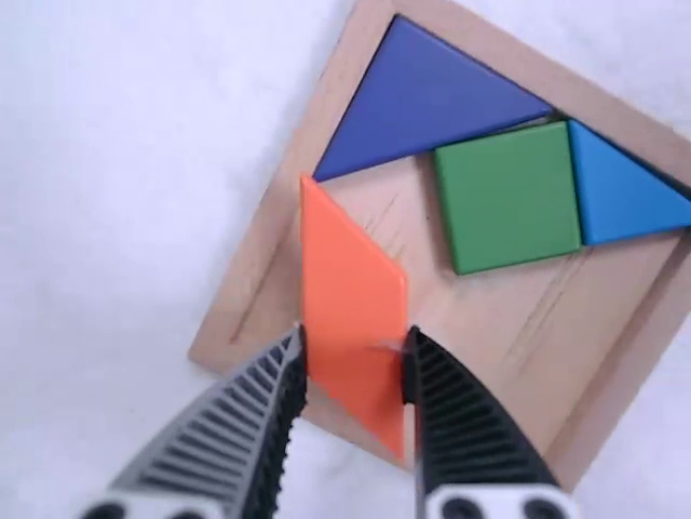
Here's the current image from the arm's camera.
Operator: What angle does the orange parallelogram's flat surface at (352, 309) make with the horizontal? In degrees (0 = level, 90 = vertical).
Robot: 5 degrees
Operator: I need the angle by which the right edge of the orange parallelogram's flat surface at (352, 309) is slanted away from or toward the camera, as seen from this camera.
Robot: 4 degrees toward the camera
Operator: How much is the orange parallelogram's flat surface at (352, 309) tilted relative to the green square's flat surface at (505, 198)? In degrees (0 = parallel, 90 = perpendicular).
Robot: 7 degrees
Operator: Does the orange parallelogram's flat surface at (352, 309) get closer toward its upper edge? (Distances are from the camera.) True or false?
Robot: true
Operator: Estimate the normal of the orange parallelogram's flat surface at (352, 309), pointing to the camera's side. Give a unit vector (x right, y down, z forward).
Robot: (-0.08, 0.21, -0.97)
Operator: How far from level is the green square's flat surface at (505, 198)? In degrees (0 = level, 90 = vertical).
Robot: 2 degrees
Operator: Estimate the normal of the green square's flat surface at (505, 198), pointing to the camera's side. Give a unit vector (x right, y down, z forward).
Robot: (-0.01, 0.12, -0.99)
